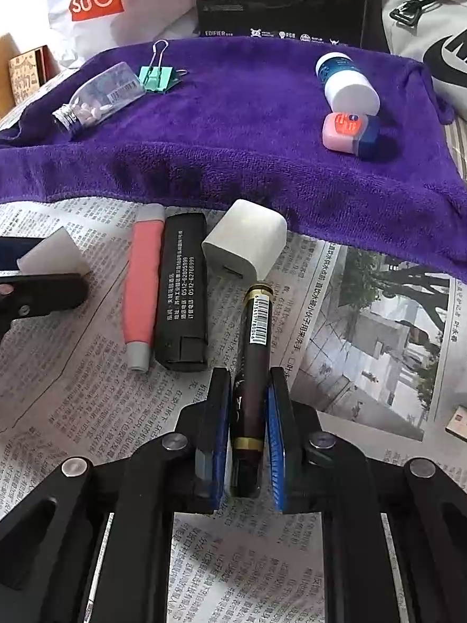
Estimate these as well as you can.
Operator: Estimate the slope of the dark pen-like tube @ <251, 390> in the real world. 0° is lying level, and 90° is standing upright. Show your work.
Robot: Ends: upper <258, 283>; lower <243, 497>
Axis, lower to upper (right, down, forward): x=0.10, y=-0.84, z=0.54
Up: x=-0.09, y=-0.45, z=-0.89
Result: 6 degrees
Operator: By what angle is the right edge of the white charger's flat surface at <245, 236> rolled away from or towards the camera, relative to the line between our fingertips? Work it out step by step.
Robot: Normal (right, down, forward): x=-0.18, y=-0.42, z=-0.89
Line between the fingertips: x=1.00, y=0.00, z=-0.04
Result: towards by 8 degrees
